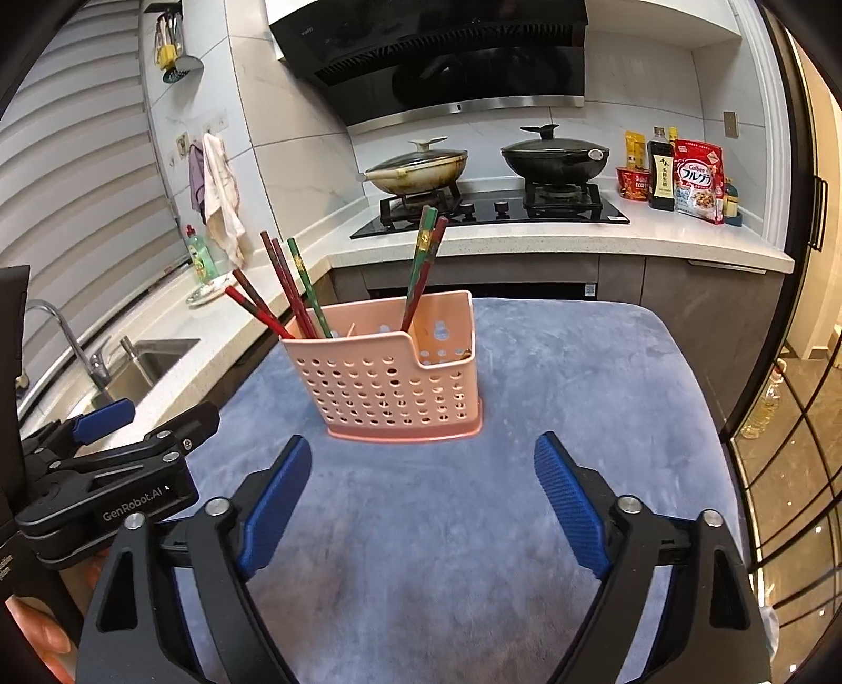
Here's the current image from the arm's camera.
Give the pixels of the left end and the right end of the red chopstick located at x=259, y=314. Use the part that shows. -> x=225, y=288 and x=294, y=340
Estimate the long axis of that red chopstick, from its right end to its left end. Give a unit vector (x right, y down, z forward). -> x=-0.48, y=-0.51, z=-0.72
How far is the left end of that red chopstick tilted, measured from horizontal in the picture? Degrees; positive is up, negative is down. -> 37
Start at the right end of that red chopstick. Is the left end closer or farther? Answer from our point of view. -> Closer.
